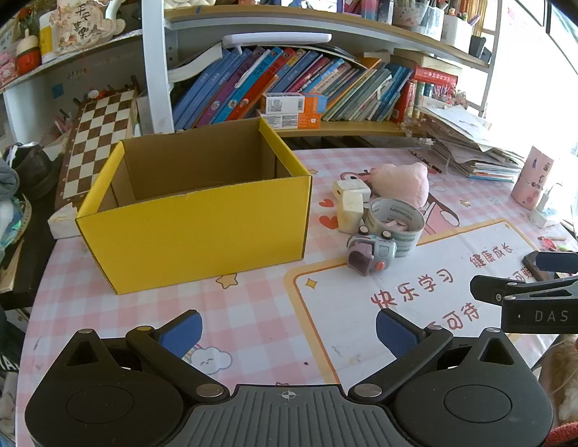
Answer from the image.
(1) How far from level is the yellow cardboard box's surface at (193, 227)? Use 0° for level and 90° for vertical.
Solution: 89°.
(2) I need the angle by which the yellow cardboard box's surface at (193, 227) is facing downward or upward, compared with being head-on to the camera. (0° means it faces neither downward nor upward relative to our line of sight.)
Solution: 38° down.
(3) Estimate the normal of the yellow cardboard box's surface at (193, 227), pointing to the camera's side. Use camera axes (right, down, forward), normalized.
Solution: [0.30, 0.60, -0.74]
